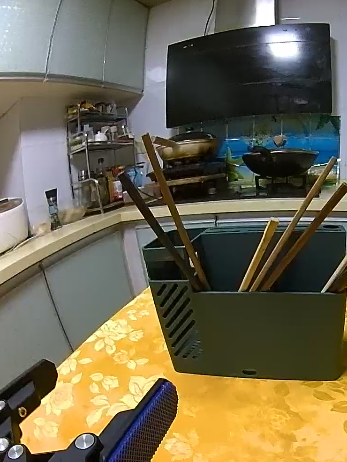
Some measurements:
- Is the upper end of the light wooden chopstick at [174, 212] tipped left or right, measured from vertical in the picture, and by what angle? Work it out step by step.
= Ends: upper [144, 134]; lower [208, 290]
Result: Left by 22°.
